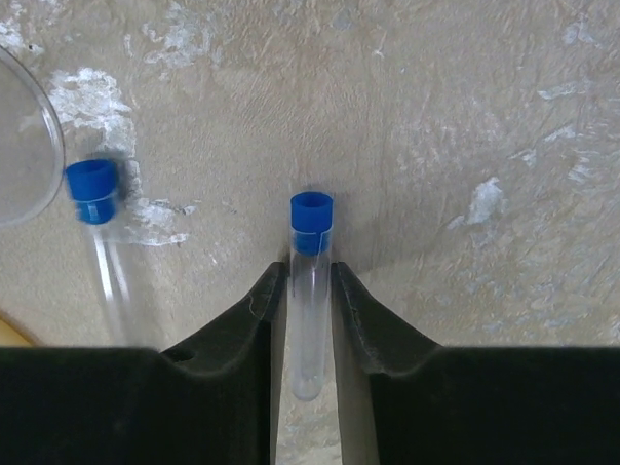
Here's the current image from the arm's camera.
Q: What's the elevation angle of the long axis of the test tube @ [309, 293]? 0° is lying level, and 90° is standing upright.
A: 6°
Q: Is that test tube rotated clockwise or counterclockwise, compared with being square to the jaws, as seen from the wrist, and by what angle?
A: clockwise by 2°
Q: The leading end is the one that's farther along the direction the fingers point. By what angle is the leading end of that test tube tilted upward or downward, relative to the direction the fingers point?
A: upward by 72°
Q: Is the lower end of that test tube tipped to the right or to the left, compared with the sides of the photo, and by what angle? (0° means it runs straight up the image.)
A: to the left by 1°
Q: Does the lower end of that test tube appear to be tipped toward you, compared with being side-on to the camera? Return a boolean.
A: false
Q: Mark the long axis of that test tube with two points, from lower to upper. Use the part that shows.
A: [306, 400] and [311, 192]
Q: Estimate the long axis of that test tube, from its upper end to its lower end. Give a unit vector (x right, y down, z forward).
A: x=-0.02, y=0.83, z=0.56
